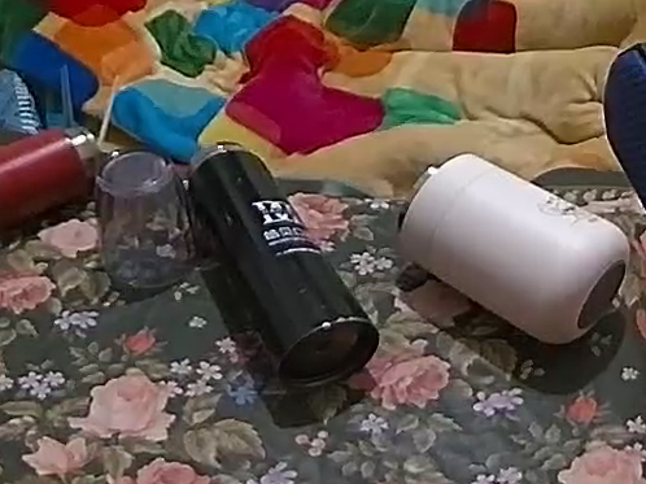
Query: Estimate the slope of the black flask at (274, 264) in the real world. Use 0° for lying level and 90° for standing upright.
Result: 2 deg
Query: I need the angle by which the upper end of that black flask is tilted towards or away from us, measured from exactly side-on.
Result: 42 deg away
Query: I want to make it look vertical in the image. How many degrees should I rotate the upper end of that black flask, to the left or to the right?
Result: turn it 29 deg right
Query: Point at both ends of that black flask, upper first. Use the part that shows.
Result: (212, 145) and (339, 380)
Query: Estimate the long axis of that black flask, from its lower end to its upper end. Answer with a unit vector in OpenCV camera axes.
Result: x=-0.39, y=-0.65, z=0.65
